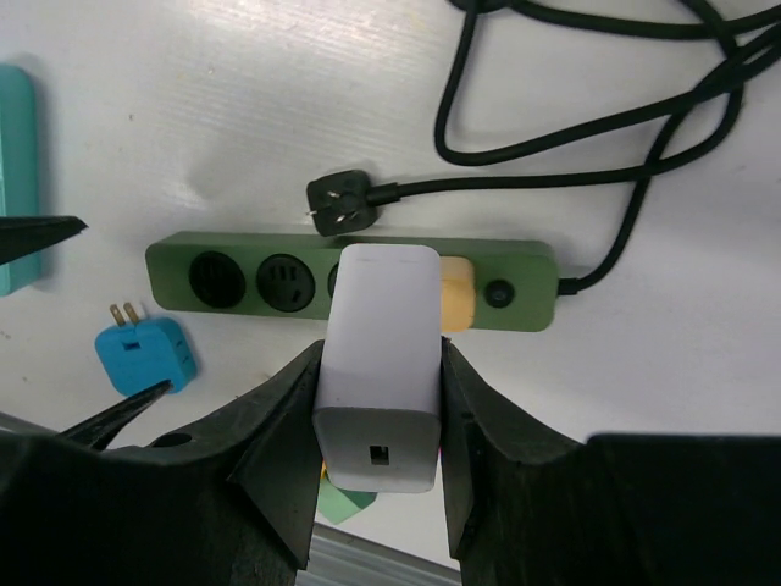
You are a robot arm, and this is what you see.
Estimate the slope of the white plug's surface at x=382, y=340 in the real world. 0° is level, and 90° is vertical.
63°.

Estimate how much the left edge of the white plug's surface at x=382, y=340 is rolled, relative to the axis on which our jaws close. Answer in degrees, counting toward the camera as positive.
2

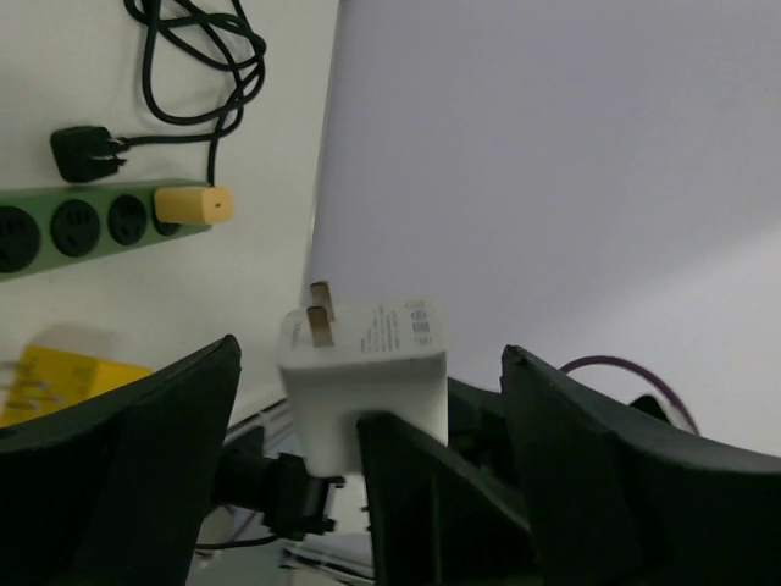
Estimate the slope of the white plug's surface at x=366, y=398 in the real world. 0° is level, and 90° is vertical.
72°.

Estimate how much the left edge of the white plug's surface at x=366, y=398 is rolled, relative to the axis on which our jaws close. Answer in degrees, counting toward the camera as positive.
5

